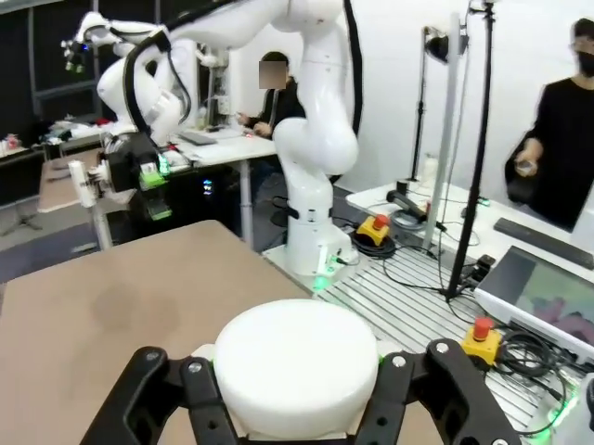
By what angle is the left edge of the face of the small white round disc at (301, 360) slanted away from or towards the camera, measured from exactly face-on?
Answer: 4 degrees away
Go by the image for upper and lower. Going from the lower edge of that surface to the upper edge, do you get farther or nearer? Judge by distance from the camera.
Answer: farther
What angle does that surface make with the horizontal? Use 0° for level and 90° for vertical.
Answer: 5 degrees
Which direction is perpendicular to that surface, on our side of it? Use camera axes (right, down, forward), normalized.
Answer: x=-0.06, y=-0.92, z=-0.38
